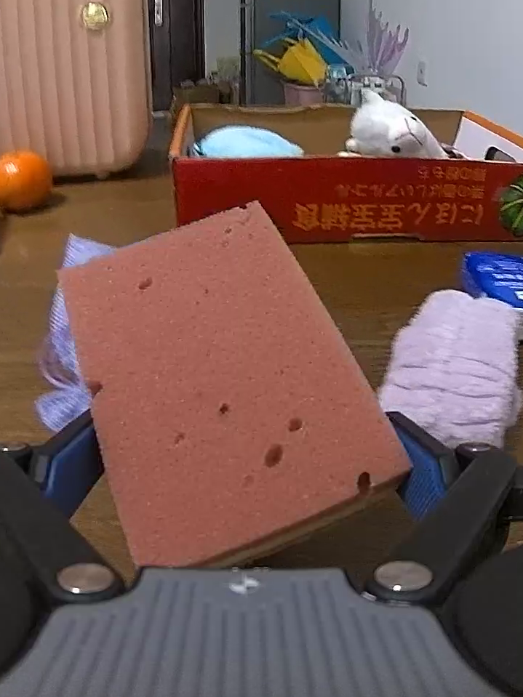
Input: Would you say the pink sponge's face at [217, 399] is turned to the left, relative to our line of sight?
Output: yes
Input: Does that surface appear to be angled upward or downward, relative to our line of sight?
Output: upward
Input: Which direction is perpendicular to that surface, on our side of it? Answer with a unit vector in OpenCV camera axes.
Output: x=-0.07, y=-0.49, z=-0.87
